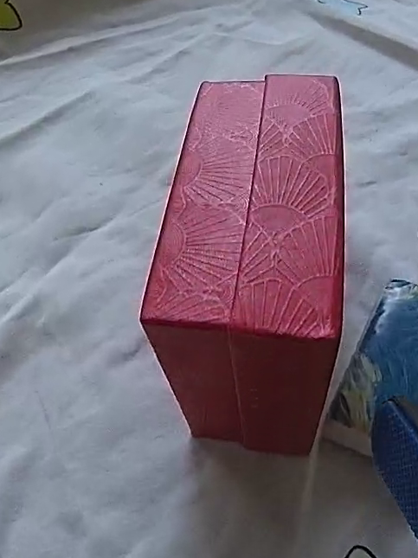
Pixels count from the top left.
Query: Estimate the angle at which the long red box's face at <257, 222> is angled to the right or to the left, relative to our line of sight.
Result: 4° to the left
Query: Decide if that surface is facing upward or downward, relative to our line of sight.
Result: Upward
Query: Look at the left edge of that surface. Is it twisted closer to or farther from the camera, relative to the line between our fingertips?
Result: Farther from the camera
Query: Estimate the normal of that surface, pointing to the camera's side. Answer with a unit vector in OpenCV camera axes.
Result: x=-0.13, y=-0.54, z=-0.83
